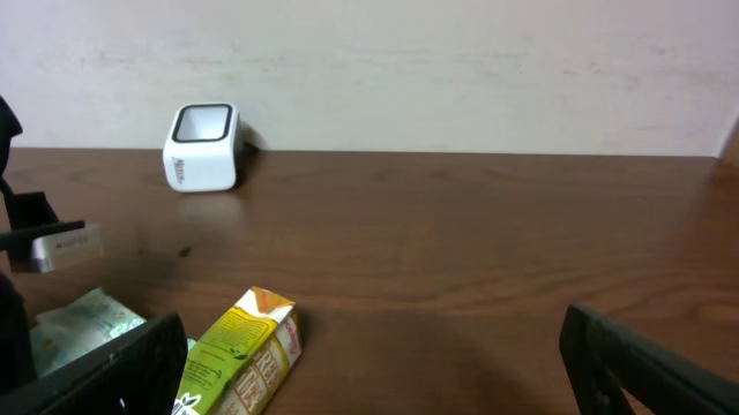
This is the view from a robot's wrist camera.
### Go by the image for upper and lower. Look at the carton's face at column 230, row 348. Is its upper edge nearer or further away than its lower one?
Further away

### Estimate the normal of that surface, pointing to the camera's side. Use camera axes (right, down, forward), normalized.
[0.07, -0.87, -0.50]

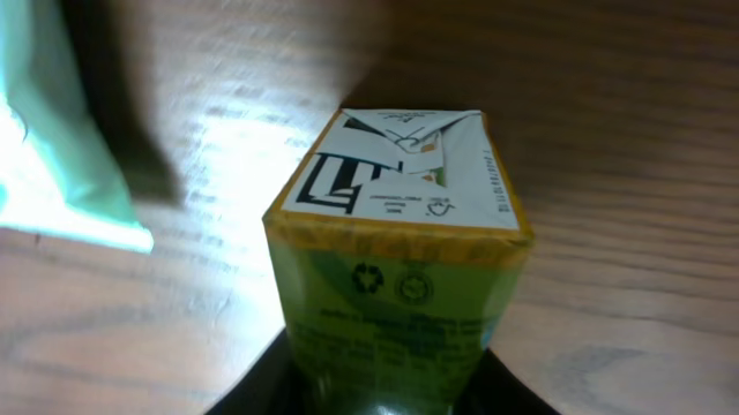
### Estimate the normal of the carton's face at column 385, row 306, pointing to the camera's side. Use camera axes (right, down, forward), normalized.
[-0.13, 0.45, -0.88]

